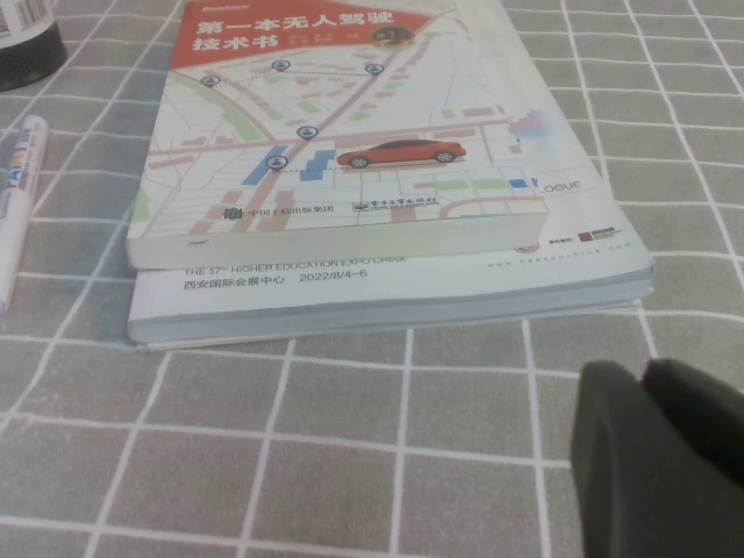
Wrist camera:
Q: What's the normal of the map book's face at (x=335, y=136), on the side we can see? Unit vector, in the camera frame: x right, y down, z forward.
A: [-0.01, -0.73, -0.69]
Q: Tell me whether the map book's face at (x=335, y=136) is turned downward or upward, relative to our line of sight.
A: upward
